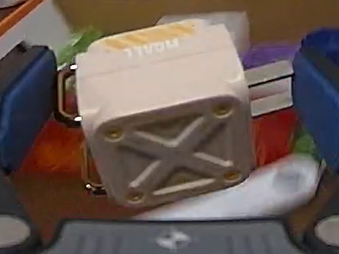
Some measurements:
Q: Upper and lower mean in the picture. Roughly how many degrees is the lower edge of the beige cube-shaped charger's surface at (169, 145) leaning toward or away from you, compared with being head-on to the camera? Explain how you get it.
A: Normal (right, down, forward): [0.13, 0.67, -0.73]
Result: away by 44°
